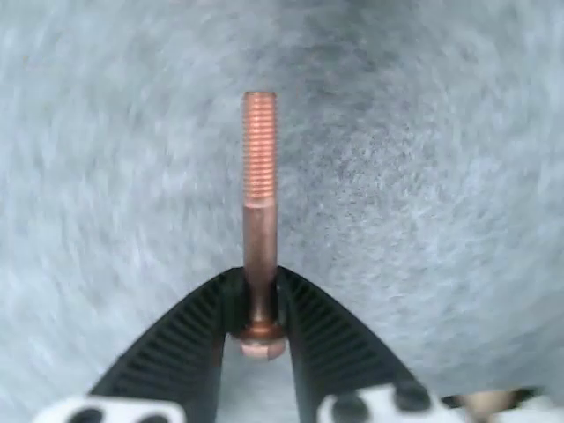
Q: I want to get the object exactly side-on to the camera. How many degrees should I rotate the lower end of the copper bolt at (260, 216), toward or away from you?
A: turn it 8° toward me
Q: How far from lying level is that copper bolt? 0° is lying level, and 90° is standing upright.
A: 11°
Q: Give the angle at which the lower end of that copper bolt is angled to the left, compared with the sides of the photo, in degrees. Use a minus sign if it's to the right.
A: -1
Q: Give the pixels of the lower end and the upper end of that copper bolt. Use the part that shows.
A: (262, 340) and (259, 92)
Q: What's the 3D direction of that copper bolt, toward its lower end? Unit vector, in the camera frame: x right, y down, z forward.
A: (0.00, 0.99, 0.11)
